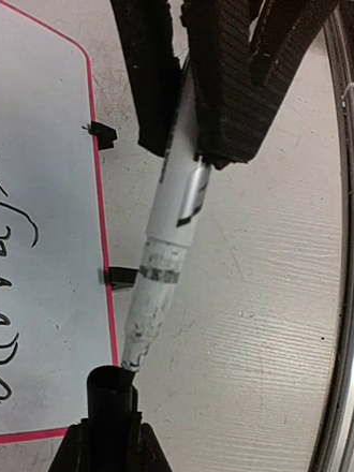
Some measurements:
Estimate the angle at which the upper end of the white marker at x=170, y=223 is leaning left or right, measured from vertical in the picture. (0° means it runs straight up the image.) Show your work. Ends: upper x=199, y=73; lower x=135, y=372
Result: right by 12 degrees
